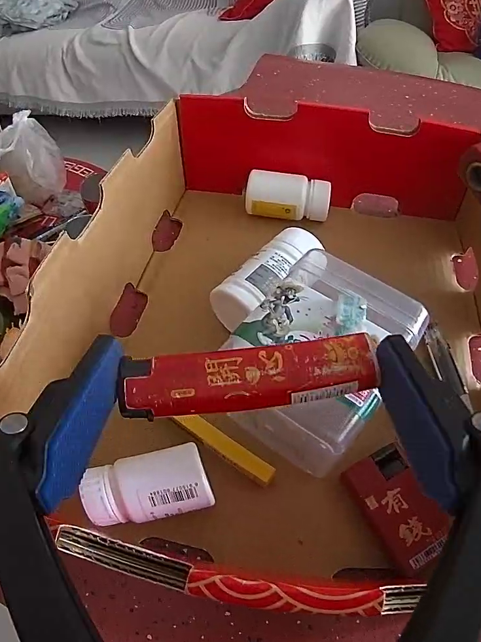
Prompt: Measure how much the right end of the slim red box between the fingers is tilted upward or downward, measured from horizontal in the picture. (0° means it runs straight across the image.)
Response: 7° up

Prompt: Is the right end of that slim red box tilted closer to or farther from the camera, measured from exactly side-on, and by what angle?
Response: 2° farther

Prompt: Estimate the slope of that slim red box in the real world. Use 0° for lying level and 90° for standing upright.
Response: 1°

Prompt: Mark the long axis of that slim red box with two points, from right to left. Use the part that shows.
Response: x=380, y=359 and x=116, y=390

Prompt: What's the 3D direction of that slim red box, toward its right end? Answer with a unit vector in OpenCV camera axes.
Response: x=0.99, y=-0.11, z=0.03

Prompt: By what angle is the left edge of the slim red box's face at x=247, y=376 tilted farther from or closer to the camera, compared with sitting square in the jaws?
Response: 1° farther

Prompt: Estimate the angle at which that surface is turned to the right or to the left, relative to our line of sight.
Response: 0°

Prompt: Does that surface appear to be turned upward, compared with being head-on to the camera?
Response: yes

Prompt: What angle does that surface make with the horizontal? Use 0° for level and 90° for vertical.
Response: 8°

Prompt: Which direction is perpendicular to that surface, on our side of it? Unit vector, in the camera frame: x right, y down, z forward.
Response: x=-0.02, y=-0.46, z=-0.89

